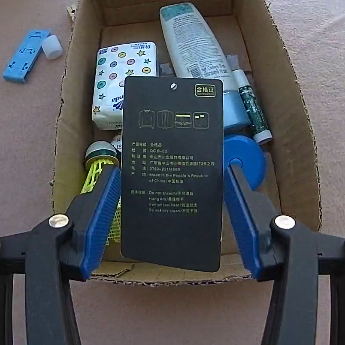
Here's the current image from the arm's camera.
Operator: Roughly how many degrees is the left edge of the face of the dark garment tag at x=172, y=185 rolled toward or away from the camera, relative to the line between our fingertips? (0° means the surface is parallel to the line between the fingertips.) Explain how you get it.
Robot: Normal (right, down, forward): [0.07, -0.21, -0.98]
Line between the fingertips: [1.00, 0.00, 0.01]
Result: 3 deg toward the camera
